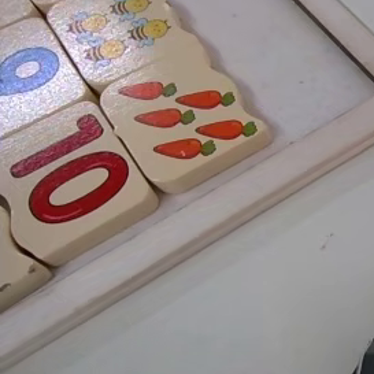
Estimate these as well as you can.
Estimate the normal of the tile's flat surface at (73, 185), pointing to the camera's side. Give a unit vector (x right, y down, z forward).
[-0.36, -0.58, -0.73]
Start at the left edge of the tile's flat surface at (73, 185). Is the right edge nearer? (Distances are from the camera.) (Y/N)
Y
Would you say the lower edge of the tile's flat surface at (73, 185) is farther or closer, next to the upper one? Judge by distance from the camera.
Closer
